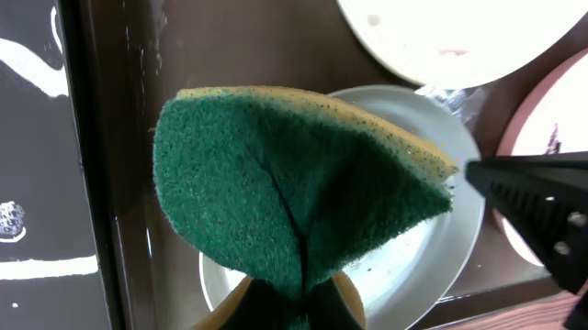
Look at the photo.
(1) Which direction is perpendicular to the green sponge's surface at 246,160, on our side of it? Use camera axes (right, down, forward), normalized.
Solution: [-0.07, 0.20, -0.98]
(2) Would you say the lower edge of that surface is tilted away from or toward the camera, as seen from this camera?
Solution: Away
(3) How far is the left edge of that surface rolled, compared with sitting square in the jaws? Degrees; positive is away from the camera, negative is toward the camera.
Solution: 4
